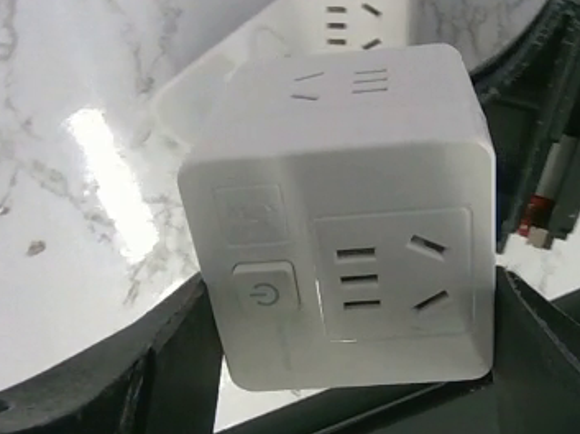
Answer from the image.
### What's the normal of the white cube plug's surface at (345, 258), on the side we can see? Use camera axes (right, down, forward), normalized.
(-0.08, 0.46, -0.89)

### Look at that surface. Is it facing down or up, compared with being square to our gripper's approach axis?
up

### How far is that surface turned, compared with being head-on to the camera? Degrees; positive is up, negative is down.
-31

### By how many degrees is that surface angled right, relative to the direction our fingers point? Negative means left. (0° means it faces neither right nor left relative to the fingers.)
1

